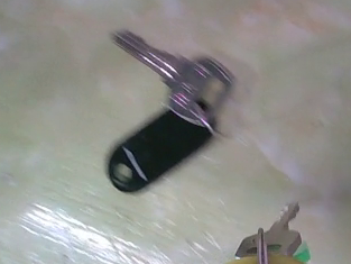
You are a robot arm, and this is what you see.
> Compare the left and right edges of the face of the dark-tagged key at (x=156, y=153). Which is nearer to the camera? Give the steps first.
Normal (right, down, forward): [-0.33, 0.00, -0.94]
Result: the right edge
